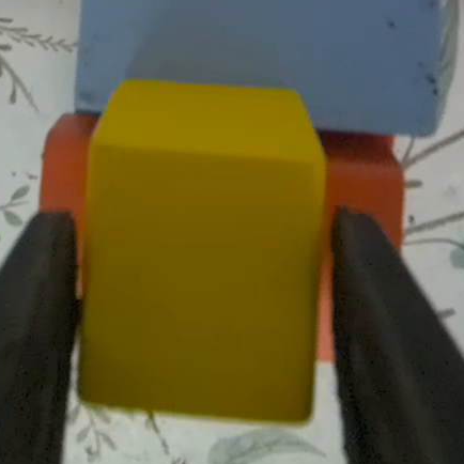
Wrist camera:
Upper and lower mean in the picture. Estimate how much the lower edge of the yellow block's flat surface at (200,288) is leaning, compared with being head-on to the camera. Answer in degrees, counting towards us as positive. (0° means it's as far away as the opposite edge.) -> -26
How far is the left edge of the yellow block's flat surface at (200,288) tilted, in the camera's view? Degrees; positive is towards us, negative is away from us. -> -2
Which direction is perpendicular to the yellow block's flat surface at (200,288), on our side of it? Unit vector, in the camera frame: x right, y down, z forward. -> x=0.00, y=0.39, z=-0.92
